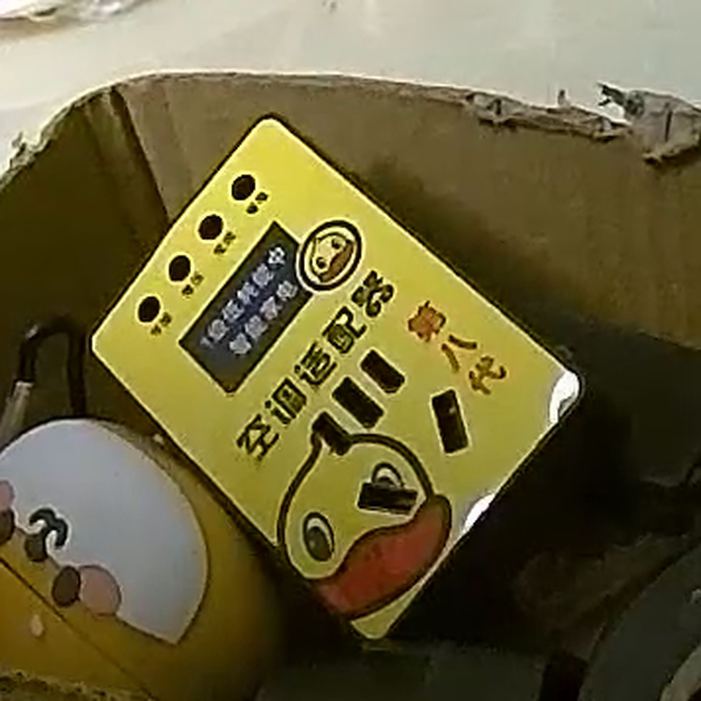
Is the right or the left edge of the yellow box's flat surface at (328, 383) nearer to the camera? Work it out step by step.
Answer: Normal (right, down, forward): x=-0.45, y=-0.28, z=-0.85
Result: Right
